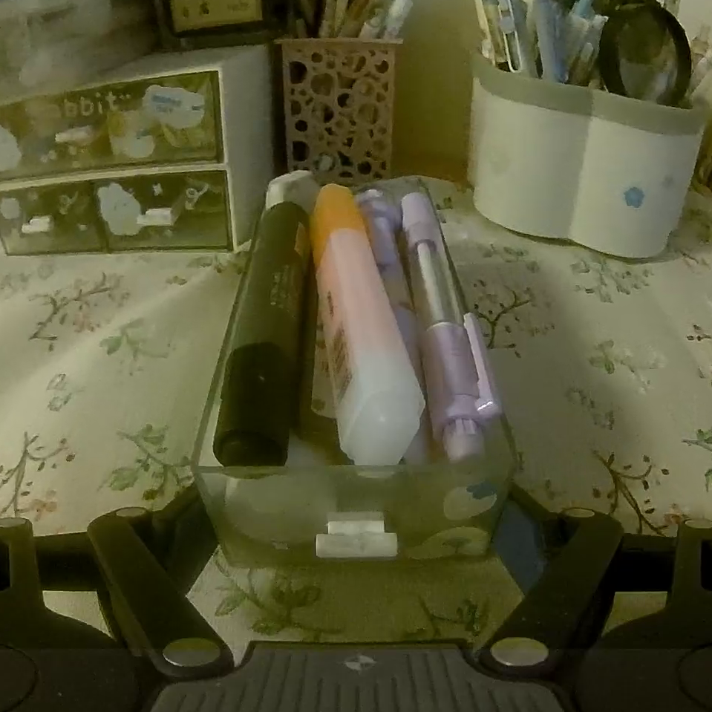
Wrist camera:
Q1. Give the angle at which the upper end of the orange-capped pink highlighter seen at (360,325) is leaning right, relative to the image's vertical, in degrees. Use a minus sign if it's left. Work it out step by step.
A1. Ends: upper (328,185); lower (391,465)
Result: -13

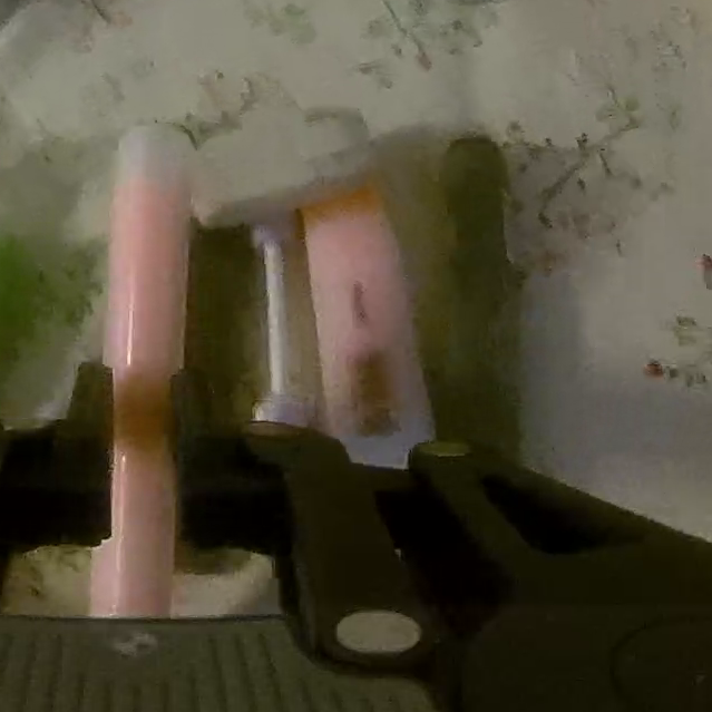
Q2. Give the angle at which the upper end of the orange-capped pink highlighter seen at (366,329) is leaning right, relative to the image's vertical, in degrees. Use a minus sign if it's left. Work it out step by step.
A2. Ends: upper (343,190); lower (384,469)
Result: -8

